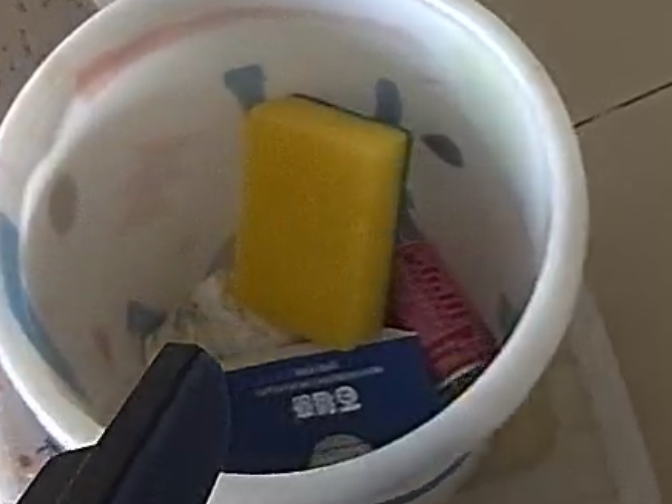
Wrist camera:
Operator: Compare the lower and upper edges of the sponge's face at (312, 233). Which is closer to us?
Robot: upper
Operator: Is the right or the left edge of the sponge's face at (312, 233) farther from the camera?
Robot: left
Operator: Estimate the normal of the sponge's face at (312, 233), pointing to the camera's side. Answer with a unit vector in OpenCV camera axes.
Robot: [-0.48, 0.32, -0.81]
